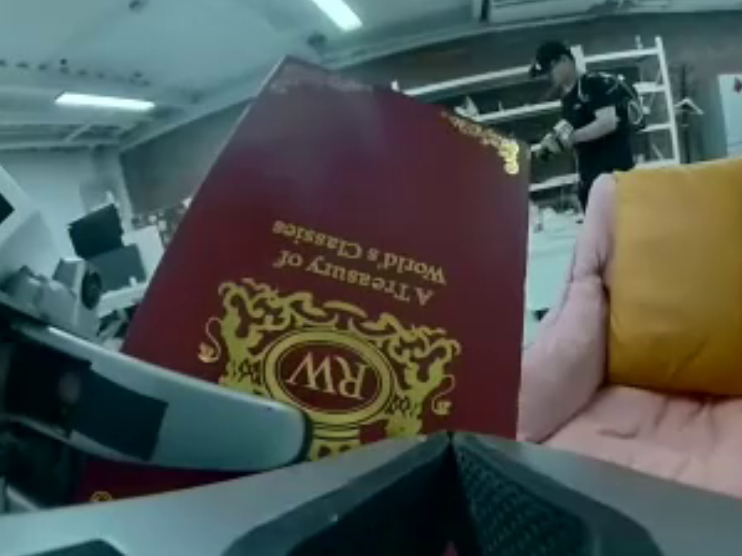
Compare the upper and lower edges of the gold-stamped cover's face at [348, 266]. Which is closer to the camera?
Lower
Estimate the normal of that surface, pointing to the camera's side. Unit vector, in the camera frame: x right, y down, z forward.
[0.10, -0.36, -0.93]
